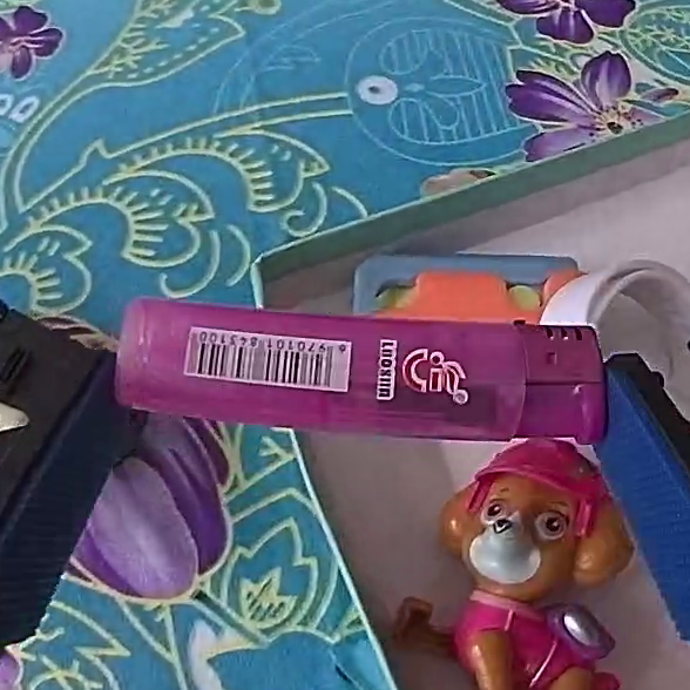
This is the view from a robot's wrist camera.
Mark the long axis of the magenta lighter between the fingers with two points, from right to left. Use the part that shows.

column 606, row 389 and column 118, row 347

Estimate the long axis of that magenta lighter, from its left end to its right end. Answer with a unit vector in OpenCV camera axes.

x=0.99, y=0.09, z=0.05

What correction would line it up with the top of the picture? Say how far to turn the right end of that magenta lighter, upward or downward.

turn it upward by 5 degrees

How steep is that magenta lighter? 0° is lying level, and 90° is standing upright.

4 degrees

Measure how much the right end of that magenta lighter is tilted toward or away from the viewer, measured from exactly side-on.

away from the viewer by 5 degrees

